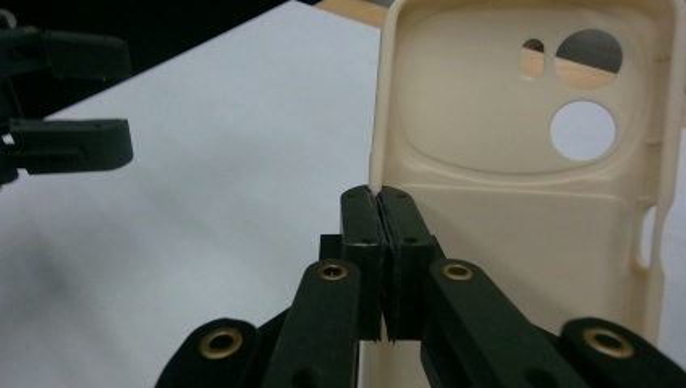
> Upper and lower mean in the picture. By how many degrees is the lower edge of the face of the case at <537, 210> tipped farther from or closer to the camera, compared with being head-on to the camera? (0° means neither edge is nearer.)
3 deg closer to the camera
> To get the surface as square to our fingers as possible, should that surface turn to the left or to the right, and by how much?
turn it 6 deg to the right
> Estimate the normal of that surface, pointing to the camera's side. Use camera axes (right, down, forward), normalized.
[-0.09, -0.09, -0.99]
